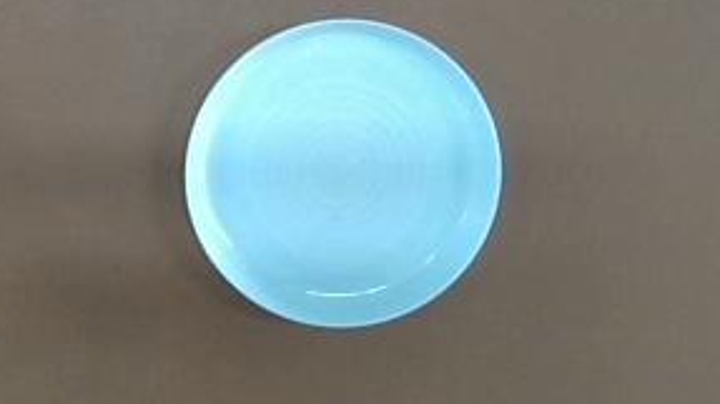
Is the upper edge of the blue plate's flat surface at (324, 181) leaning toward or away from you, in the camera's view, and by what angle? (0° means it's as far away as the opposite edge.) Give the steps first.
Normal (right, down, forward): (0.14, 0.20, -0.97)
Result: 11° toward.
